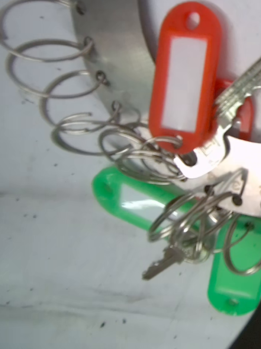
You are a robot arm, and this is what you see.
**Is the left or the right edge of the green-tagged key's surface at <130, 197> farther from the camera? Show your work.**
Normal (right, down, forward): x=-0.68, y=0.39, z=-0.62
Result: the left edge

